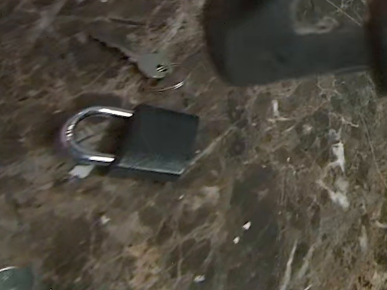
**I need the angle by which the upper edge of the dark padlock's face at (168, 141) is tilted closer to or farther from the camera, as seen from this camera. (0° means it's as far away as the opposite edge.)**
farther by 25°

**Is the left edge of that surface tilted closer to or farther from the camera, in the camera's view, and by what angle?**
closer by 26°

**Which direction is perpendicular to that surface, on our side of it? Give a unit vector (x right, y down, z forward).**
x=0.42, y=-0.39, z=-0.82

